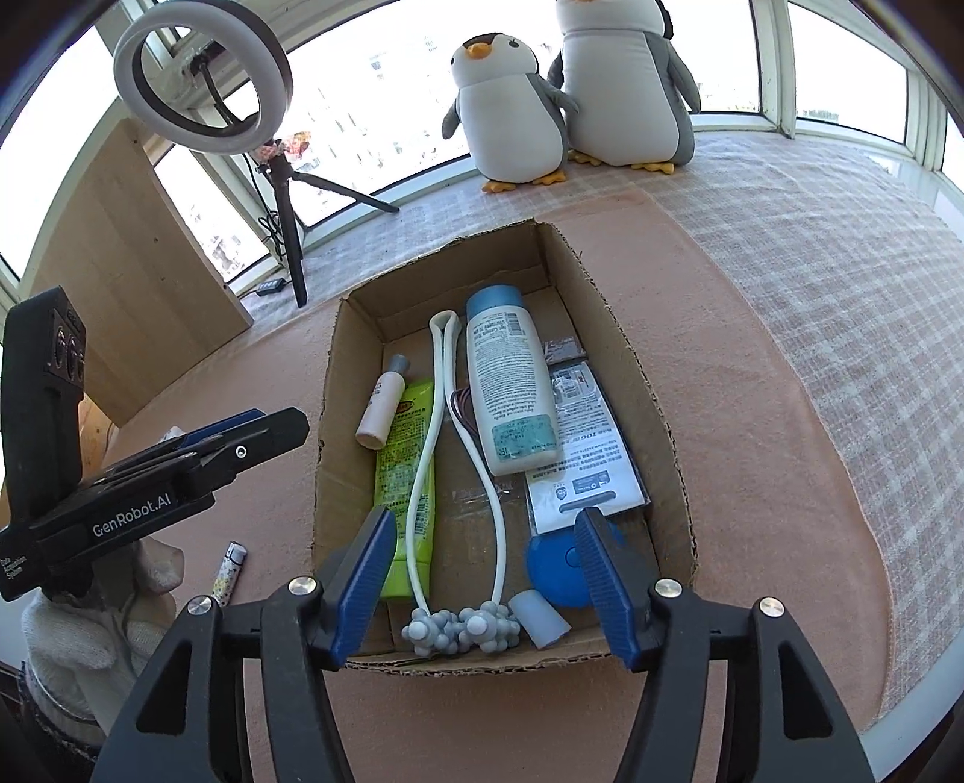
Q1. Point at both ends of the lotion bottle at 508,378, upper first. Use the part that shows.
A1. 492,285 and 523,471

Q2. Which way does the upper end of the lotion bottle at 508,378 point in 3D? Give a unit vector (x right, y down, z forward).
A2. [-0.09, -0.79, 0.61]

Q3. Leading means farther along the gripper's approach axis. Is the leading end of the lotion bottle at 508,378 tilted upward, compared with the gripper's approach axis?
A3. yes

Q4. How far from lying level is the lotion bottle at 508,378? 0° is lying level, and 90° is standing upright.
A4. 1 degree

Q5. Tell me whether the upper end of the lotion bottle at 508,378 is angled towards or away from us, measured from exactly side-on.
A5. away from us

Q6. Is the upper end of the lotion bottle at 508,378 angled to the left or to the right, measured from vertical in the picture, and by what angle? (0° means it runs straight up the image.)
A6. 10 degrees to the left

